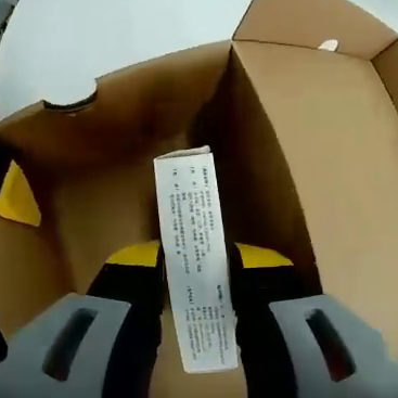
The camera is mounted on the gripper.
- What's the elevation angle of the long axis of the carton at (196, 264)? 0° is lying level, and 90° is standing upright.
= 2 degrees
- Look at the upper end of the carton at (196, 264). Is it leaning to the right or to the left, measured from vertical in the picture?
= left
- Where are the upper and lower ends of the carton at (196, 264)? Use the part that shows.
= (177, 151) and (216, 372)
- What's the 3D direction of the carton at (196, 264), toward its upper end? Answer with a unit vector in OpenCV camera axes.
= (-0.17, -0.98, 0.10)
